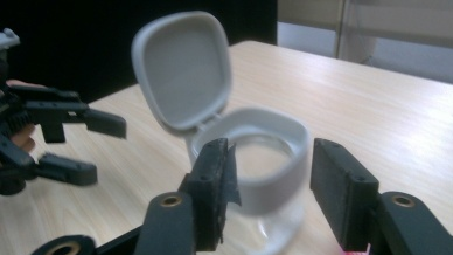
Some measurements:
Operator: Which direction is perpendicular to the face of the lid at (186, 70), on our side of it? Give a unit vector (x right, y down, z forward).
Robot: (0.75, 0.30, -0.59)
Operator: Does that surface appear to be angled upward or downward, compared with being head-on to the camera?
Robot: Downward
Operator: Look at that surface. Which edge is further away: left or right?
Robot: The right edge
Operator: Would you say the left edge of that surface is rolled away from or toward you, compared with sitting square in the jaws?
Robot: Toward me
